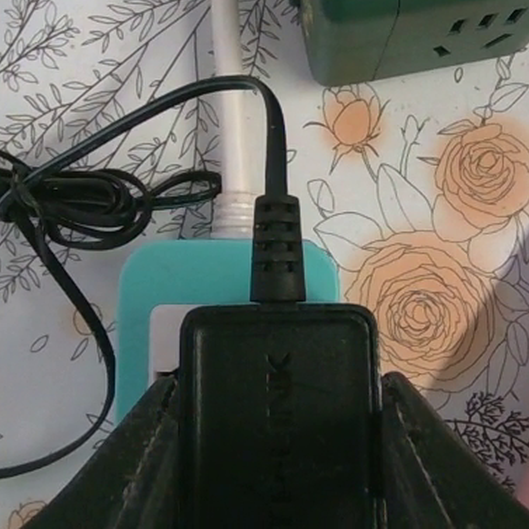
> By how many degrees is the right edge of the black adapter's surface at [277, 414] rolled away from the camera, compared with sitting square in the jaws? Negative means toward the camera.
1
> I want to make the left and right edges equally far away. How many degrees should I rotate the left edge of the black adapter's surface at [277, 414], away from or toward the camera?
Turn it 1 deg away from the camera.
